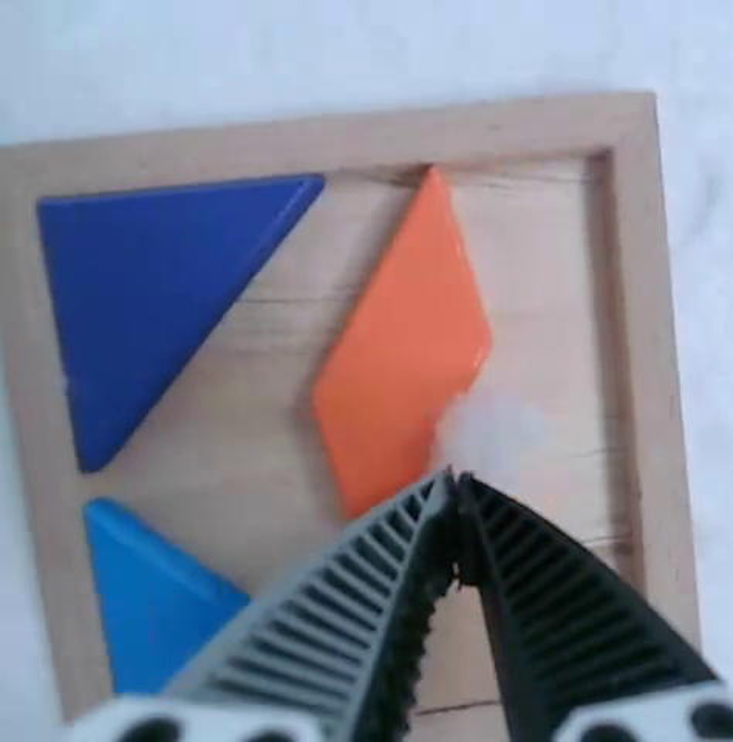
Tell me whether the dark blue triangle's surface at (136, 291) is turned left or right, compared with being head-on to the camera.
left
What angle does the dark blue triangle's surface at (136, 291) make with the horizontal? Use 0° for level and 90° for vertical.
5°
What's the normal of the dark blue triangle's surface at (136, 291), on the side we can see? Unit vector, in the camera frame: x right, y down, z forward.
(-0.16, 0.01, -0.99)
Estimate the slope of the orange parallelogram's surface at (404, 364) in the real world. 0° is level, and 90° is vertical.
2°
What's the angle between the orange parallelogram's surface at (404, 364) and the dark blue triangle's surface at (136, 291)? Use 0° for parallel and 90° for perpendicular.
6°
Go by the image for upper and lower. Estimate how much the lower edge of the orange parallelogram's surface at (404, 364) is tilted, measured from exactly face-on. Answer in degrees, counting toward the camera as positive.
-2
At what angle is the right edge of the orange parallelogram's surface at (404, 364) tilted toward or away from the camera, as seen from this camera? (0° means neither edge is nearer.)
0°
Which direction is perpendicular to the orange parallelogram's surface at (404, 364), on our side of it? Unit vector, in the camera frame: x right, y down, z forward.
(-0.06, 0.05, -1.00)
